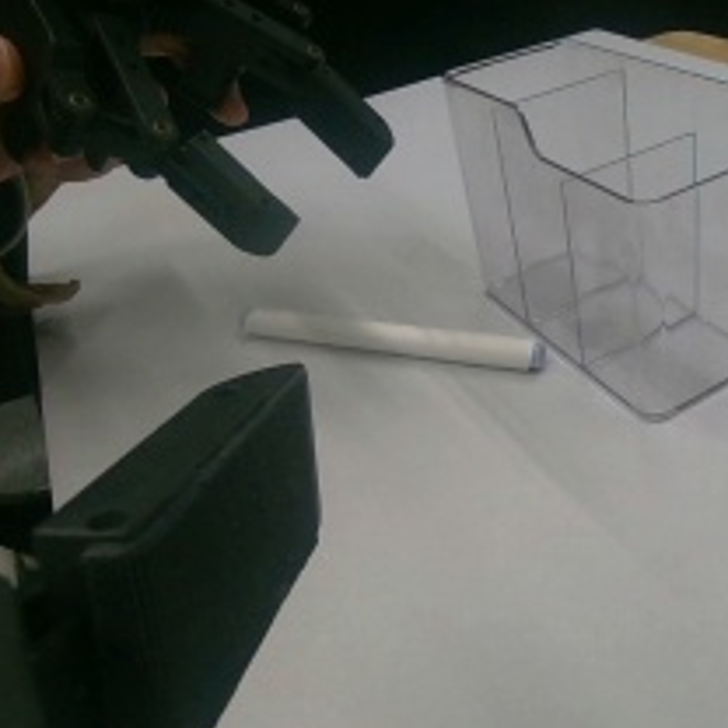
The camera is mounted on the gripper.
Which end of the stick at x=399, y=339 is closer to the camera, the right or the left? the right end
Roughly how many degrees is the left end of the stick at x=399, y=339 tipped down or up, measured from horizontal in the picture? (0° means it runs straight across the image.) 7 deg up
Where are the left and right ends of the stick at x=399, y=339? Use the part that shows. x=243, y=320 and x=545, y=357
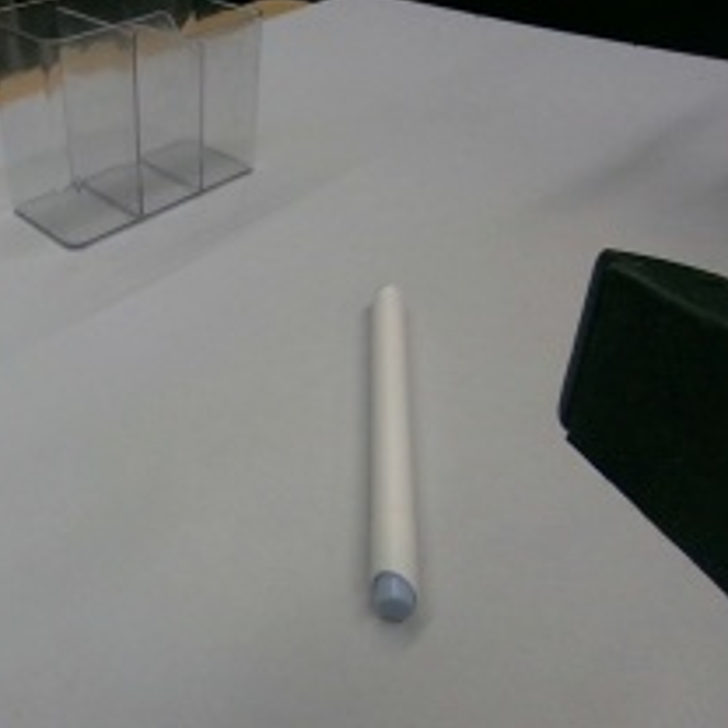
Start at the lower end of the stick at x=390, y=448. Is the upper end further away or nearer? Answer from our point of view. further away
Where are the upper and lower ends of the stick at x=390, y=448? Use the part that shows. x=386, y=285 and x=393, y=622
